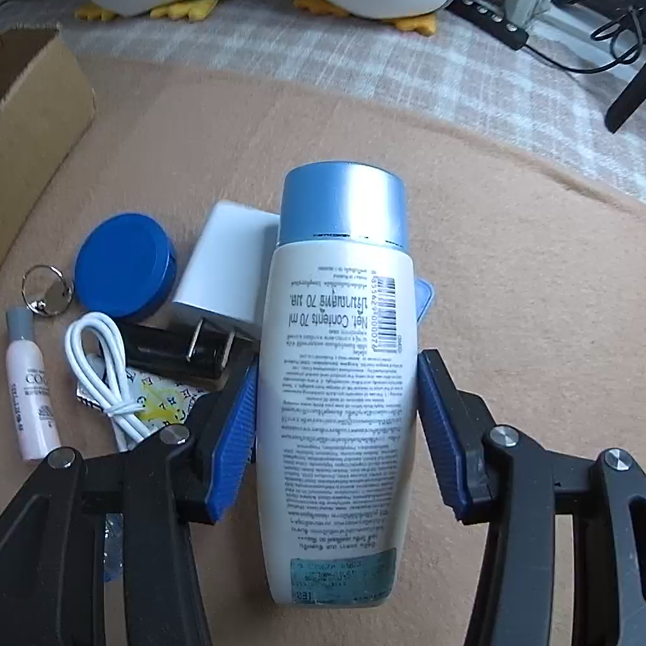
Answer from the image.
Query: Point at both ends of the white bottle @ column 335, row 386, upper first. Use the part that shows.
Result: column 343, row 162 and column 327, row 606
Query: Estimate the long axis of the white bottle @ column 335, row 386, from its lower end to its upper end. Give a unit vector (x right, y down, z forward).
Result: [0.04, -0.99, 0.14]
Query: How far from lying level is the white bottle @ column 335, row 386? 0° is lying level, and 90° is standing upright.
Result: 7°
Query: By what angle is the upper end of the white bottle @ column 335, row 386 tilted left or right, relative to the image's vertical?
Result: Right by 2°
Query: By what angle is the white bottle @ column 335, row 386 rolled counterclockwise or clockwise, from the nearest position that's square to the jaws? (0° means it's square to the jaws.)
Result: Clockwise by 2°
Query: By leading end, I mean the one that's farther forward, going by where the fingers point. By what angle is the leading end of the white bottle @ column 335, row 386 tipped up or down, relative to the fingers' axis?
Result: Up by 58°
